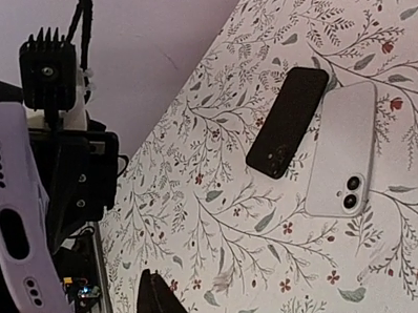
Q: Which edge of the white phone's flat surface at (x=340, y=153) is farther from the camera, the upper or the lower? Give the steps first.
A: Normal (right, down, forward): (-0.71, -0.42, -0.56)
Result: Upper.
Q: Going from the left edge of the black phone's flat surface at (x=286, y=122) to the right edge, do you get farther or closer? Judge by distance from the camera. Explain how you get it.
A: Normal (right, down, forward): (-0.70, -0.42, -0.58)
Result: Closer.
